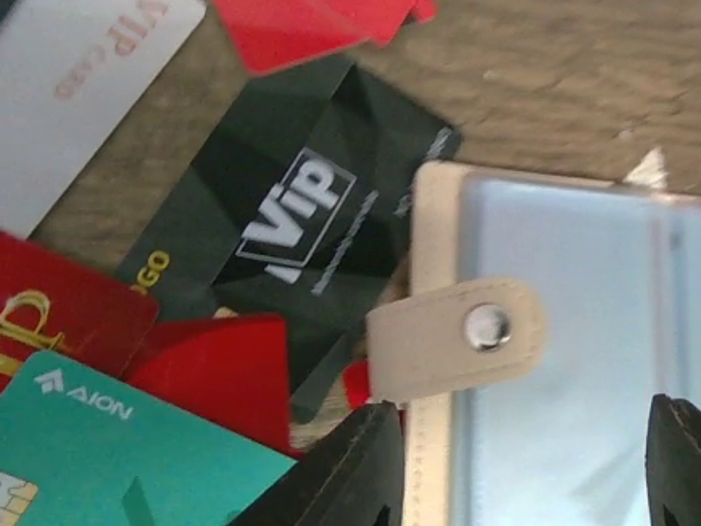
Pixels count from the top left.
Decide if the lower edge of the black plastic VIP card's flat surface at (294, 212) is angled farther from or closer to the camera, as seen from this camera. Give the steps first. Normal (right, down, forward): x=0.17, y=-0.09, z=-0.98
Result: closer
